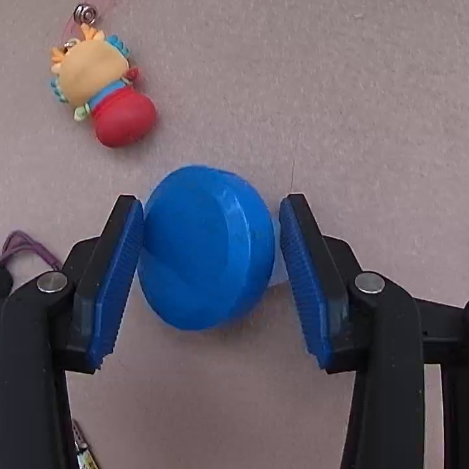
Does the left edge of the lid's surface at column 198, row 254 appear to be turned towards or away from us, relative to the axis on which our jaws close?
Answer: away
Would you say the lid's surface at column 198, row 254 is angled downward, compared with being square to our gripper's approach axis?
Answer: no
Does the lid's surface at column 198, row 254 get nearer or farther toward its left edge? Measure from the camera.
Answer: farther
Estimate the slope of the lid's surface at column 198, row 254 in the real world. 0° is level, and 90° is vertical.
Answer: 18°
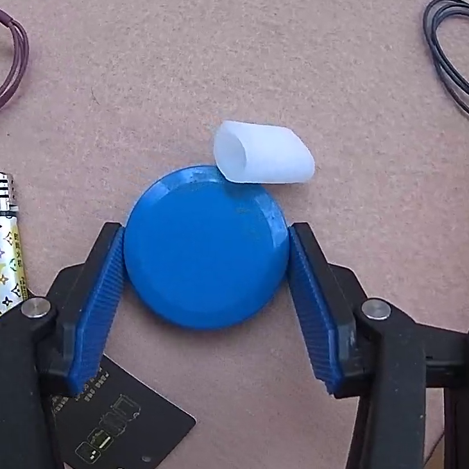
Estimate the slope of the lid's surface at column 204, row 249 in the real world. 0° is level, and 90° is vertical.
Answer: 4°
